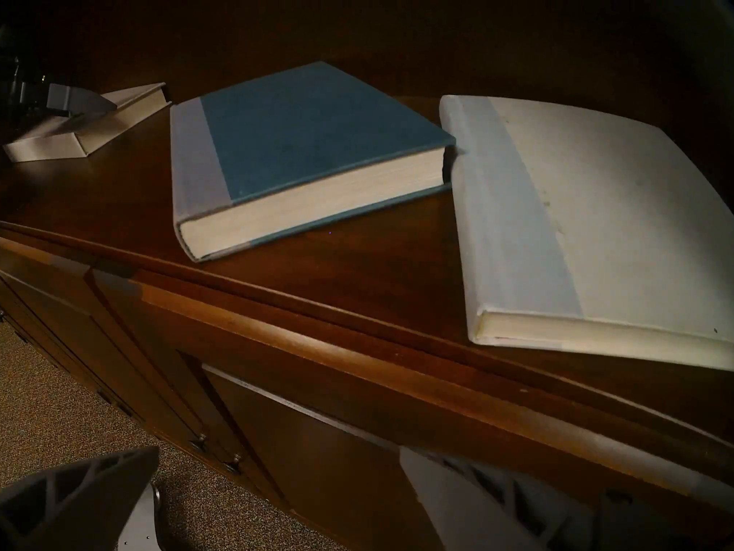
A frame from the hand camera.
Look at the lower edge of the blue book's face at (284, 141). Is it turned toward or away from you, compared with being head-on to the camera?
toward
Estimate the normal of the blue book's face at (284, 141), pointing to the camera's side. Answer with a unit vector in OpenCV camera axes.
[-0.02, -0.74, -0.67]
